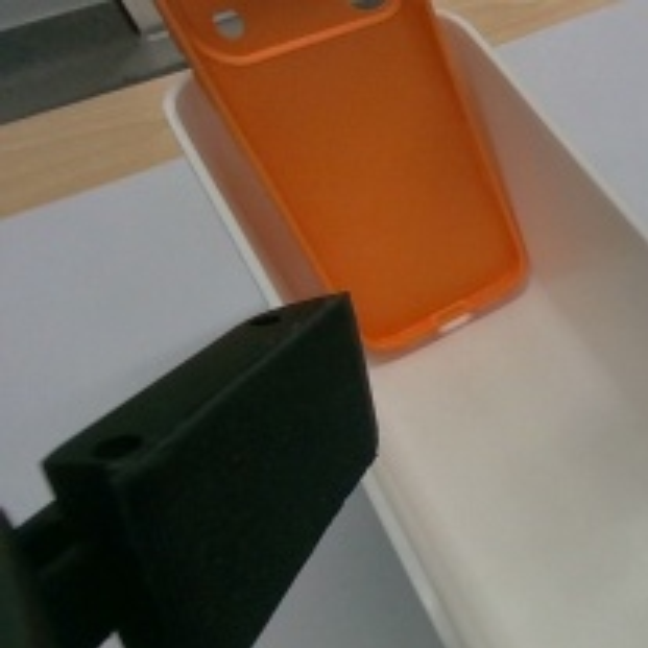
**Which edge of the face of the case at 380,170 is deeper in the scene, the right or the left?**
the right edge

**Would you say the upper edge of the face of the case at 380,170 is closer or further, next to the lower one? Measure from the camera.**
closer

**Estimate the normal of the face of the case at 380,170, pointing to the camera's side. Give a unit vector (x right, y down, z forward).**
[0.13, 0.35, -0.93]

